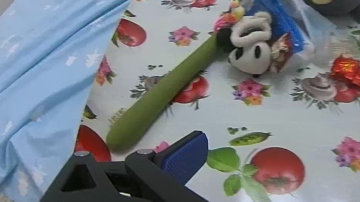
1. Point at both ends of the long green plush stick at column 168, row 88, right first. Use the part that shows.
column 232, row 30 and column 109, row 149
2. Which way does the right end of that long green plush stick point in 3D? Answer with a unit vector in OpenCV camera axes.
[0.63, -0.63, 0.46]
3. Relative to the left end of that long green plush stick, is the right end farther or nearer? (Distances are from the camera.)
Farther
